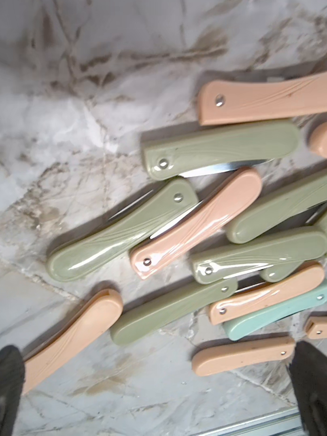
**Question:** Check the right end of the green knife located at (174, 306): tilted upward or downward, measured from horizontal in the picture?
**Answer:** Up.

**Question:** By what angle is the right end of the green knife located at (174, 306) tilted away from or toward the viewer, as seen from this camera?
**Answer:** Away by 3 degrees.

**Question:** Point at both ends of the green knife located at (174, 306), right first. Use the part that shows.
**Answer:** (237, 280) and (110, 334)

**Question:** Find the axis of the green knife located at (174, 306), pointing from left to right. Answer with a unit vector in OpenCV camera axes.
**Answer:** x=0.93, y=-0.34, z=0.11

